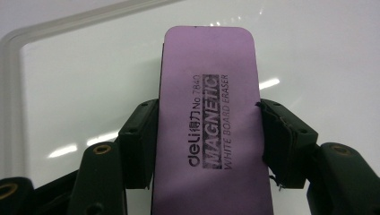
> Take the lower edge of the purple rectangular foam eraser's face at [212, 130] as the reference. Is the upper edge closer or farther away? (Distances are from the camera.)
Farther away
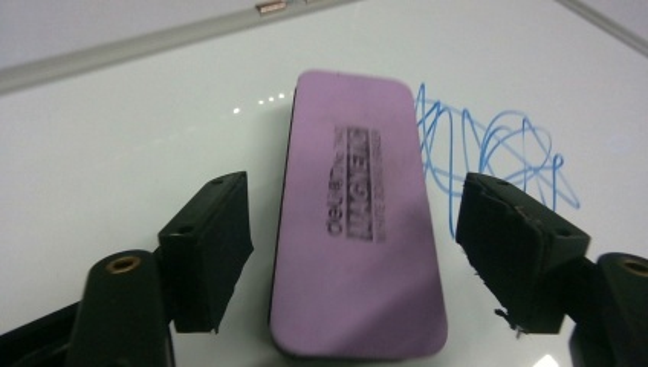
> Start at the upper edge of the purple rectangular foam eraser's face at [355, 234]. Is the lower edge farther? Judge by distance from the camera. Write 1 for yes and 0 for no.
0
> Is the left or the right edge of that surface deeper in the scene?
Right
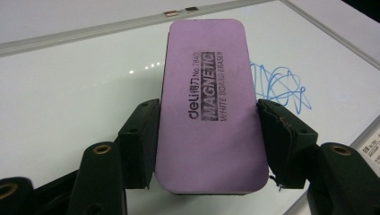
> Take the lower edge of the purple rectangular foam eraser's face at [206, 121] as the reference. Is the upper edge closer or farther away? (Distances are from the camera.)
Farther away
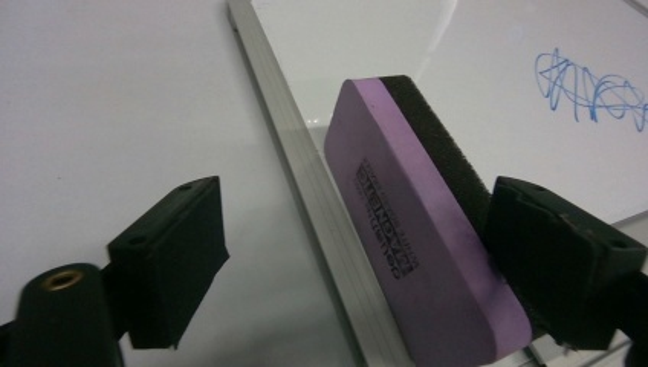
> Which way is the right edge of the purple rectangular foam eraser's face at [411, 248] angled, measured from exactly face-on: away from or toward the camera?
Toward
